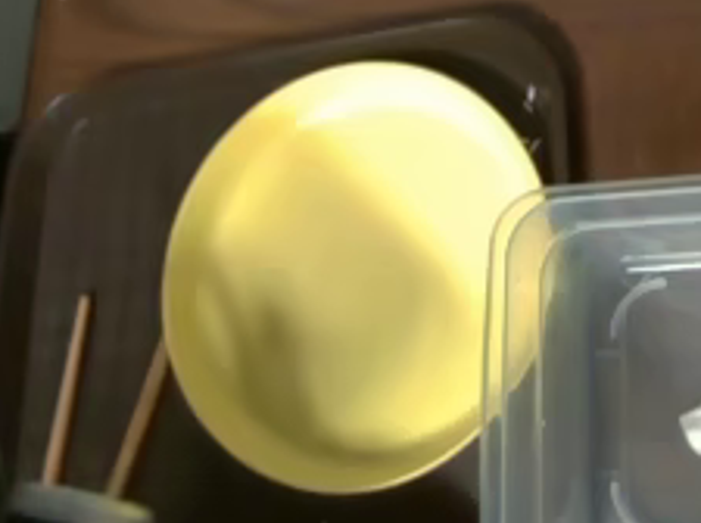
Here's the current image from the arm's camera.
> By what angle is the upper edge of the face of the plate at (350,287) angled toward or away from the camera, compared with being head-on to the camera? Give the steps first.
Normal (right, down, forward): (-0.45, -0.17, -0.87)
Result: 9° away from the camera.
